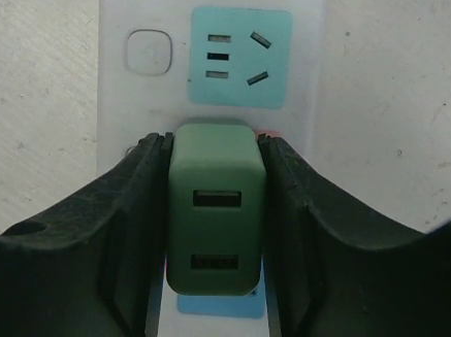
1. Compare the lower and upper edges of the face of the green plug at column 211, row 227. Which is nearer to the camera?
Upper
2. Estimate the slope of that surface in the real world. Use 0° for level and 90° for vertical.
4°
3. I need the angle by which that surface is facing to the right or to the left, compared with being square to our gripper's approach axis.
Right by 2°
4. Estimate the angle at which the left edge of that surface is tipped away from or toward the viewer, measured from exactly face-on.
0°
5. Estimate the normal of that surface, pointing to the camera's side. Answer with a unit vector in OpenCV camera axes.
[0.04, 0.32, -0.95]
